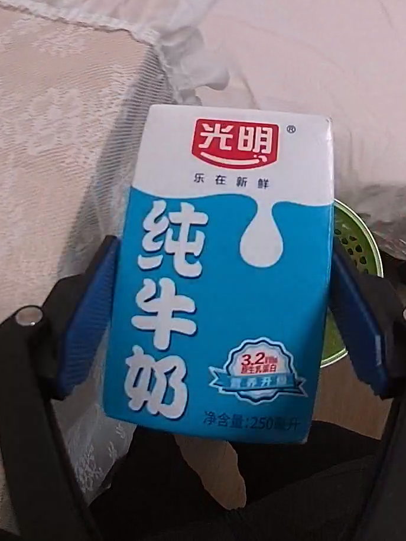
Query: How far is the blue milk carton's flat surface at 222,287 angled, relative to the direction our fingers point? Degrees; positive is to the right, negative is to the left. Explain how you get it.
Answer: Normal (right, down, forward): [-0.10, -0.13, -0.99]
Fingers: [0.03, -0.54, 0.84]
Result: -5
